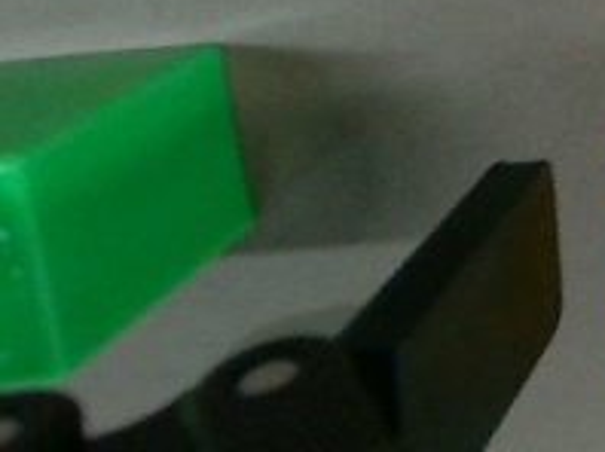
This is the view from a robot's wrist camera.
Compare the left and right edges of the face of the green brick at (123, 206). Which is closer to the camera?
Left
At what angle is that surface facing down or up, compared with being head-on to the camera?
3° up
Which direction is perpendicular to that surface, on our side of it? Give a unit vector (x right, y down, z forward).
x=0.83, y=-0.04, z=-0.56
